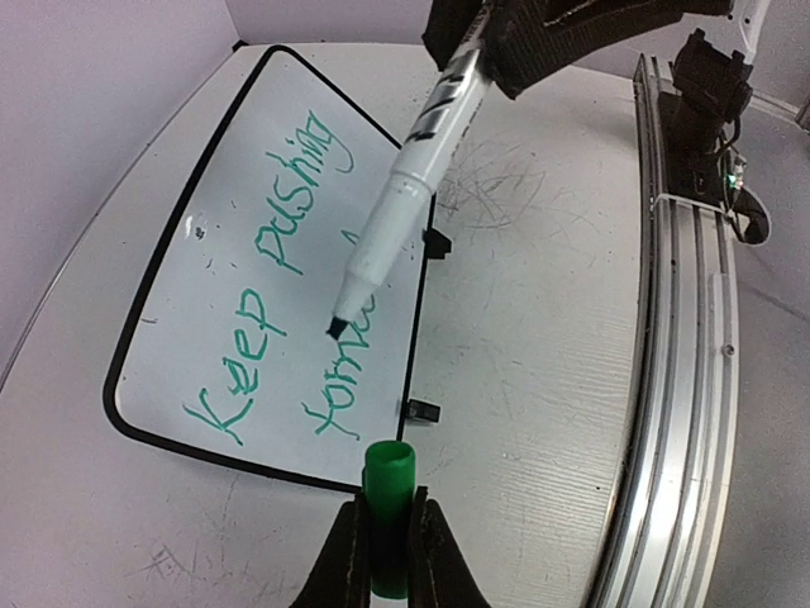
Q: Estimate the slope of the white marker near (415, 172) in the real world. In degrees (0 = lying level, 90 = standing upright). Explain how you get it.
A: Ends: upper (498, 8); lower (335, 338)
Axis, lower to upper (right, down, forward): (0.44, -0.89, -0.09)
Up: (-0.11, -0.46, -0.88)
Result: 26°
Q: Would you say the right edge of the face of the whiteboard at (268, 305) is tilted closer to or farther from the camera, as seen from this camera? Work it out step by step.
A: Normal (right, down, forward): (0.76, -0.17, -0.63)
Result: farther
